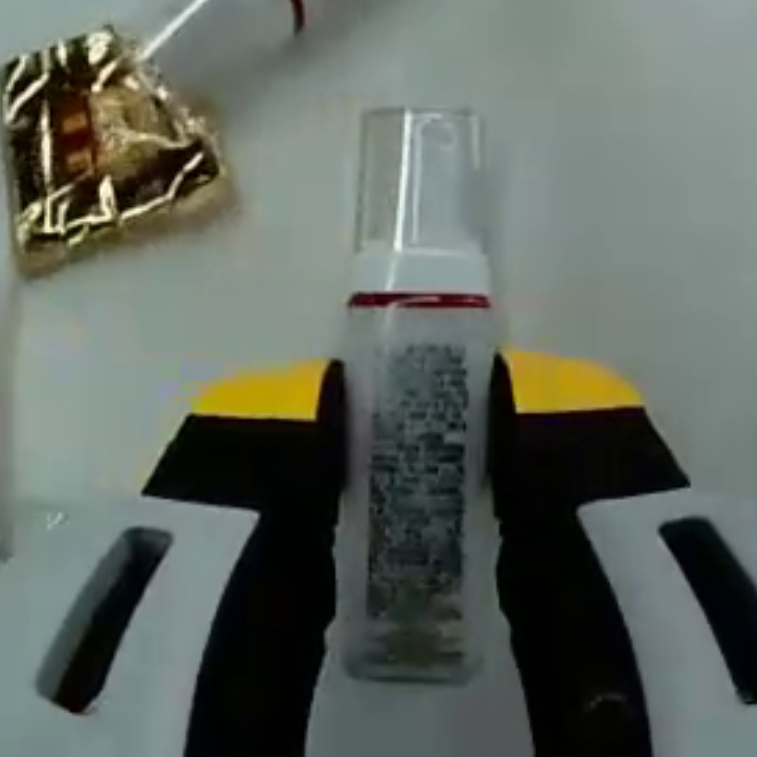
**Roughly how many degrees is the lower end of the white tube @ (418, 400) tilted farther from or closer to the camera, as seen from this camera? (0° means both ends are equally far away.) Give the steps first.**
Ends: lower (403, 680); upper (426, 111)
Axis, upper to lower (right, down, forward): x=-0.05, y=1.00, z=-0.08
Result: 3 deg closer.

